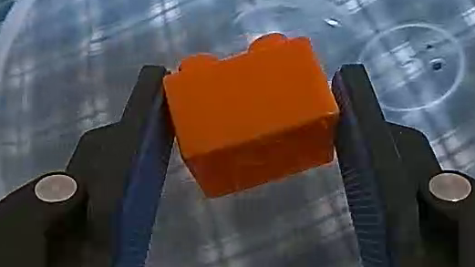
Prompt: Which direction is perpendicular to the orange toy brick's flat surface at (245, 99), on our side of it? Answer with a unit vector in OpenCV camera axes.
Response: (-0.14, -0.36, -0.92)

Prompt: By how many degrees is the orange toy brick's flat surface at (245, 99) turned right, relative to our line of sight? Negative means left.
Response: -8

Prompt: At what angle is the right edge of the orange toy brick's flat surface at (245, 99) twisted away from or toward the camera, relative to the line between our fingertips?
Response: toward the camera by 6 deg

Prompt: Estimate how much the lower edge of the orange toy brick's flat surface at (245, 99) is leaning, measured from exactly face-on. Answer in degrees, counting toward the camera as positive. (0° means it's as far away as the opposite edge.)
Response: 25

